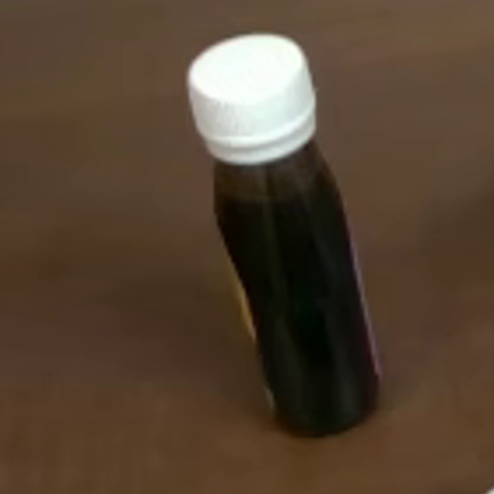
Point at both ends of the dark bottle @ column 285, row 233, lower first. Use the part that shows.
column 335, row 432 and column 237, row 38
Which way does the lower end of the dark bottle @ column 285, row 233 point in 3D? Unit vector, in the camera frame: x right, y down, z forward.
x=0.23, y=0.82, z=0.52
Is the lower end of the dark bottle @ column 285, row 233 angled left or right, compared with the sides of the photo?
right
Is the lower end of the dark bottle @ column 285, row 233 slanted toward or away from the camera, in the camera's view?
away from the camera
